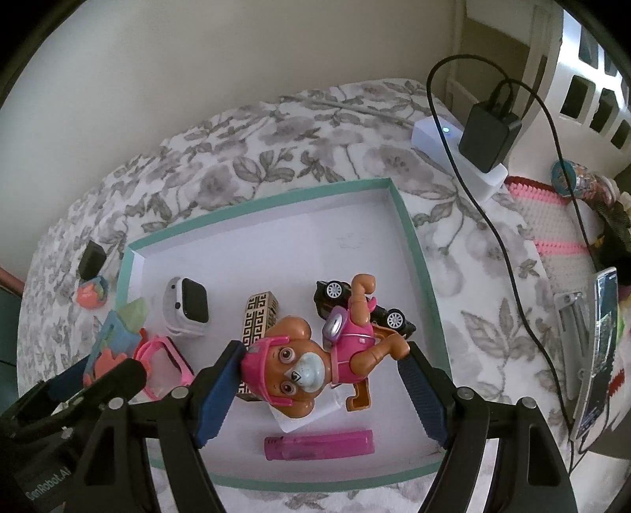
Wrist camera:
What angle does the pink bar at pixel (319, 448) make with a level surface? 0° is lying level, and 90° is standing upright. 2 degrees
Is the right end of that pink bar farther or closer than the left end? Closer
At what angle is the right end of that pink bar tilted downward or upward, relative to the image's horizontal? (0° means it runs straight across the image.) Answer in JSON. {"direction": "up", "degrees": 4}
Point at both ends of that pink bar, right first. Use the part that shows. (373, 441) and (264, 449)
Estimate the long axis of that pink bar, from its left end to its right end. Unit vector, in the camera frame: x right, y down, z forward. (0.97, -0.20, -0.10)
